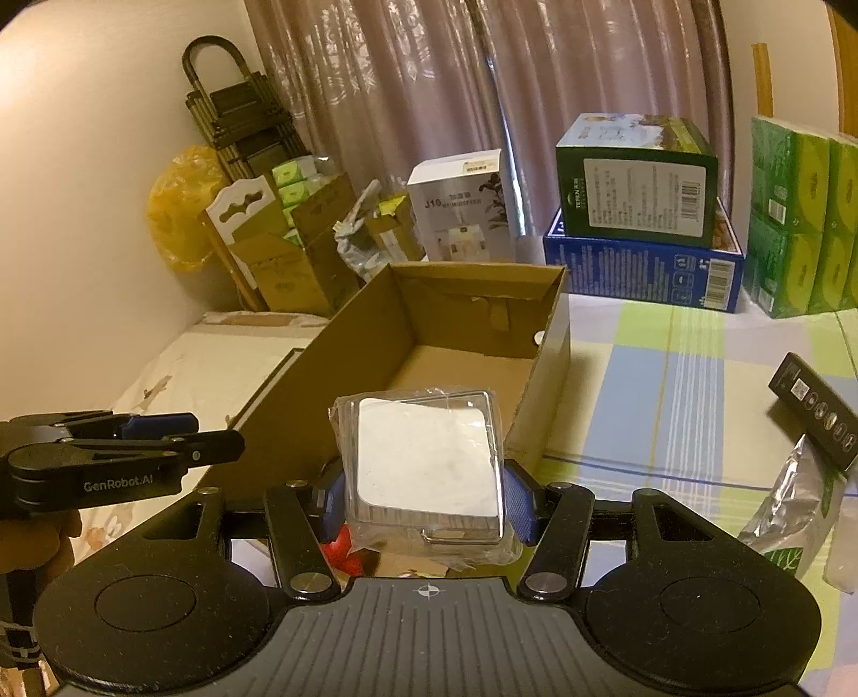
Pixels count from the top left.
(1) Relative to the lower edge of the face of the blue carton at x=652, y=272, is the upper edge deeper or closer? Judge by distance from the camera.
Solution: Closer.
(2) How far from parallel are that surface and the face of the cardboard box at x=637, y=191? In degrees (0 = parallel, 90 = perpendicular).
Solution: 1°.
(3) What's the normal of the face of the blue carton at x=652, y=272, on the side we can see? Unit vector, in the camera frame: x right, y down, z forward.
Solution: [-0.43, 0.64, -0.63]
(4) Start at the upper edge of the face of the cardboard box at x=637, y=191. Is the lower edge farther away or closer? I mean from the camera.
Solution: Farther away.
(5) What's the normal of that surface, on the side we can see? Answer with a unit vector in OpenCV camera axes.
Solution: [-0.43, 0.65, -0.62]
